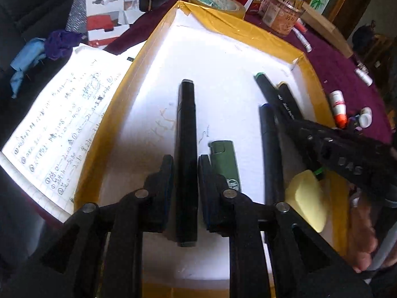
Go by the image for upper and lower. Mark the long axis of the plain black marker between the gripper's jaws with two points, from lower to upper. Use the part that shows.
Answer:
x=186, y=247 and x=185, y=79
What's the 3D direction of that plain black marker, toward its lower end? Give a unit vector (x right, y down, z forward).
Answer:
[0.04, 0.92, -0.40]
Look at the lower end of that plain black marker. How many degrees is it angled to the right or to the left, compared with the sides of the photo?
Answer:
0 degrees
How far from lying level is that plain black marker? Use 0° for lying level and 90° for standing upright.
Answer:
1 degree
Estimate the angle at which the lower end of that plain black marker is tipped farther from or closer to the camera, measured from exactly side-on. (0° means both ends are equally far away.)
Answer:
24 degrees closer to the camera
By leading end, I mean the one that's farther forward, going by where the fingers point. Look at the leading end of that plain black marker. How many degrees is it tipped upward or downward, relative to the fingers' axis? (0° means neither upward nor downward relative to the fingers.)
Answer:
40 degrees upward
